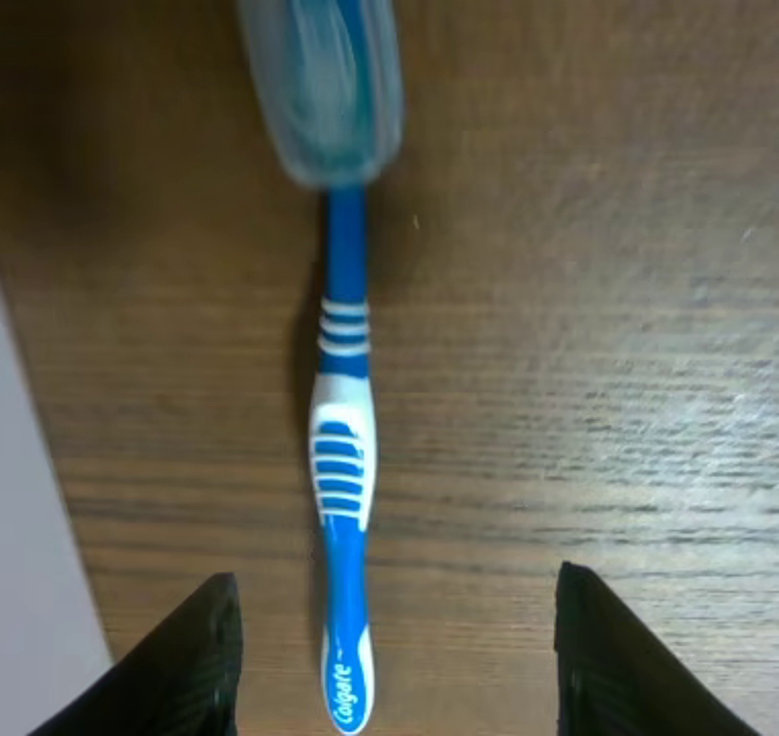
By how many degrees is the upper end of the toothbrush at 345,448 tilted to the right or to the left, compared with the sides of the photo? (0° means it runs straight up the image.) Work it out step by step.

Ends: upper 343,188; lower 347,733
Result: 0°

